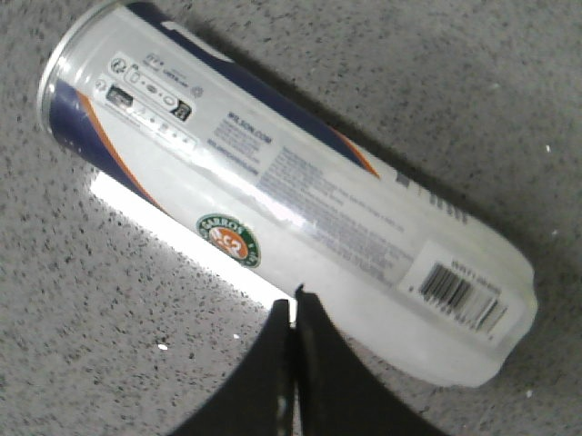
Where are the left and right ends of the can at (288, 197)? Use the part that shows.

(57, 46) and (516, 347)

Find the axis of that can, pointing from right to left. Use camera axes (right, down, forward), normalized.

(-0.84, -0.55, 0.02)

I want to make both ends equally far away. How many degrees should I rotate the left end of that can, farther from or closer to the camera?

Turn it 4° closer to the camera.

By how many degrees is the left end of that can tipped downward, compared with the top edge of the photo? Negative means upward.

-33

